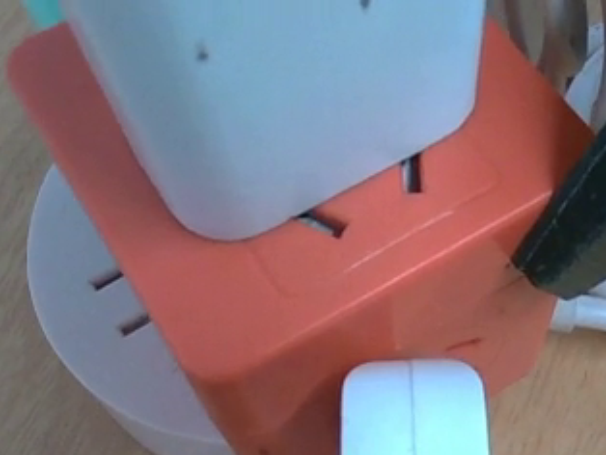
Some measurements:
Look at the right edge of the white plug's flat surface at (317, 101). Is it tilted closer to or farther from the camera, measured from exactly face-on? Farther.
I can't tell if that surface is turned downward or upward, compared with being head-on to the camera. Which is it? Down.
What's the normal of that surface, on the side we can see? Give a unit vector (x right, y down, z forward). x=0.48, y=0.66, z=-0.57
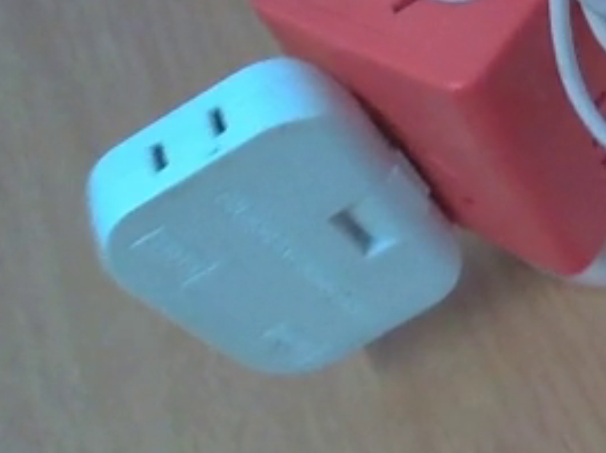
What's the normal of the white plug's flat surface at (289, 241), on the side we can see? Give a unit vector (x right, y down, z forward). x=0.19, y=0.68, z=-0.71
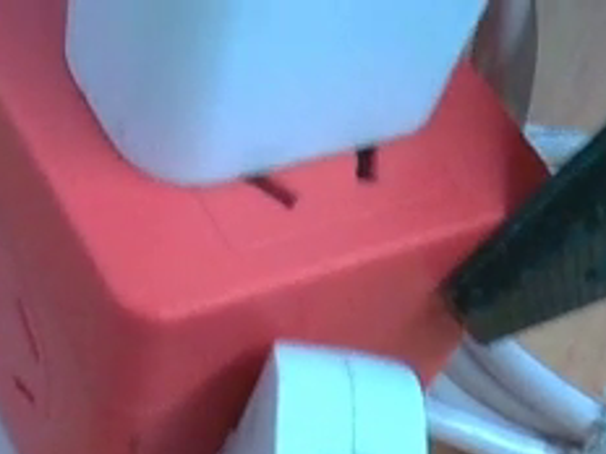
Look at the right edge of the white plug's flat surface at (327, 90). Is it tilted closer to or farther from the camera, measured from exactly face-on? Farther.
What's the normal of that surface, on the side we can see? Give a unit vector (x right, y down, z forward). x=0.49, y=0.71, z=-0.50
